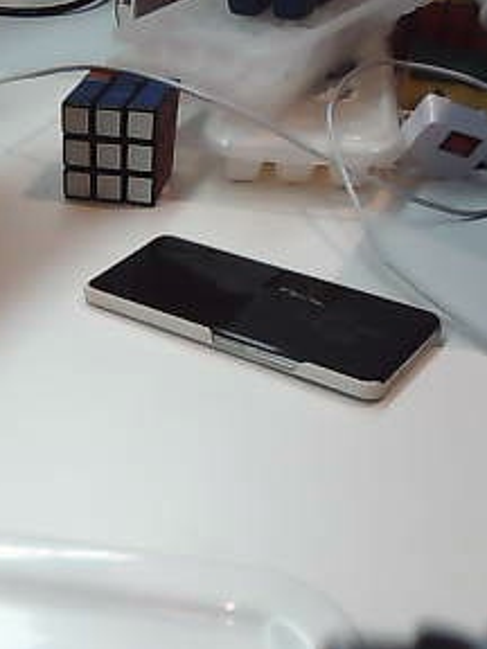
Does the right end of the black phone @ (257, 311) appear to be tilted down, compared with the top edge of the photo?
yes

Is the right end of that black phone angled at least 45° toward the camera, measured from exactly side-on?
no

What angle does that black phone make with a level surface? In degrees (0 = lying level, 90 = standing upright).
0°

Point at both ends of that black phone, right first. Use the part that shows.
(428, 365) and (94, 260)

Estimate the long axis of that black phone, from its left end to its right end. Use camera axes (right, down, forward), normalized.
(0.89, 0.31, -0.34)

